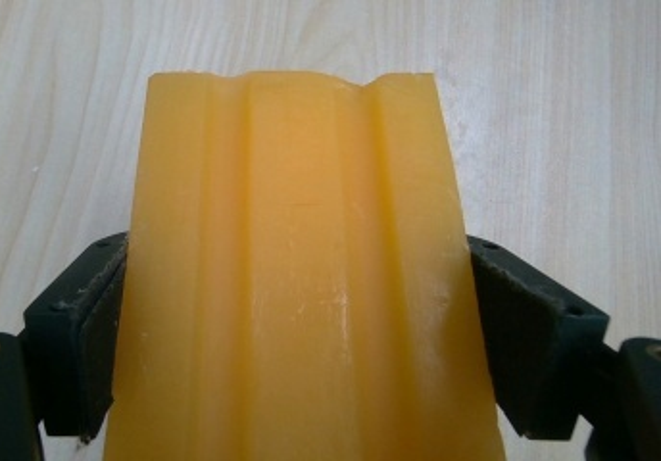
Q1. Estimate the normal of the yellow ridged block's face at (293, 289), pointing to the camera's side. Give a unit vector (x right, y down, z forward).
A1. x=0.18, y=-0.26, z=-0.95

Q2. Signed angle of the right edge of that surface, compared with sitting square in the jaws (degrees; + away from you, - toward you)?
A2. 0

